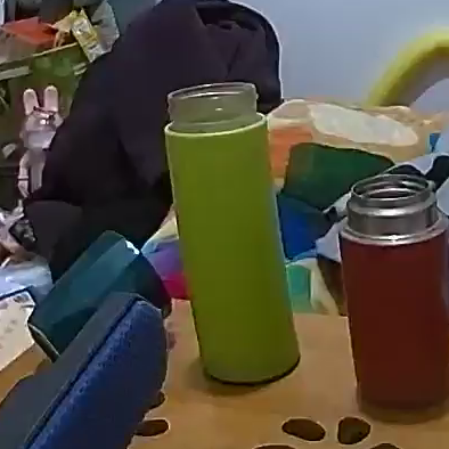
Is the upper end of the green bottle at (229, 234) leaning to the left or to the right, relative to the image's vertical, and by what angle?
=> Left by 8°.
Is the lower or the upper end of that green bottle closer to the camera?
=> Upper.
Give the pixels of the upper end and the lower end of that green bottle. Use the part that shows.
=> (211, 84) and (254, 383)
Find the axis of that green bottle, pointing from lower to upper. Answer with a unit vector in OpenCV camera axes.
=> (-0.13, -0.94, -0.31)
